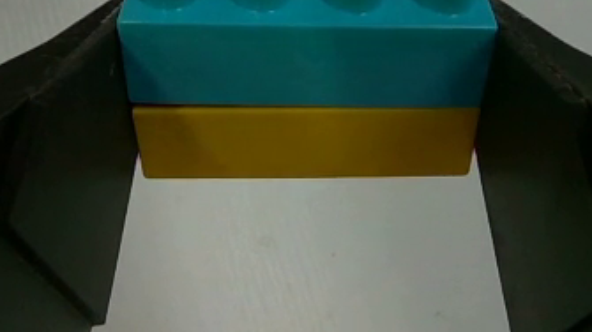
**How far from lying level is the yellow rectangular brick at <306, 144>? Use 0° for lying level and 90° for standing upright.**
12 deg.

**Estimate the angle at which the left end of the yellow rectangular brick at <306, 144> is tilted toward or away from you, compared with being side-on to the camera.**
2 deg toward.

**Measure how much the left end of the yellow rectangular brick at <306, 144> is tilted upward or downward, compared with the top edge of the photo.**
0 deg.

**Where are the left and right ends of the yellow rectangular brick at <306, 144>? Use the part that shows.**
<132, 143> and <480, 144>

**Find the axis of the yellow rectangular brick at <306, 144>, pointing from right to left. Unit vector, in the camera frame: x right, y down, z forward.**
(-1.00, 0.00, -0.02)

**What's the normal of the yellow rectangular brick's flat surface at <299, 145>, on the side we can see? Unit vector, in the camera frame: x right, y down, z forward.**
(0.01, 0.80, -0.60)

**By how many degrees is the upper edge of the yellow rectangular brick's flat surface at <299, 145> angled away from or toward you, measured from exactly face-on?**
51 deg toward.

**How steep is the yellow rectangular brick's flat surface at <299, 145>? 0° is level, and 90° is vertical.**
47 deg.

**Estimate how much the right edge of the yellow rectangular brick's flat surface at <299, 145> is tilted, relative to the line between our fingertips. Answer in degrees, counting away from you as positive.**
2

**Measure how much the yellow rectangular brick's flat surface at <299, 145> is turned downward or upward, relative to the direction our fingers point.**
17 deg up.

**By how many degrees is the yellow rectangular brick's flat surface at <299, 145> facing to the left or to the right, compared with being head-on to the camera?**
1 deg right.

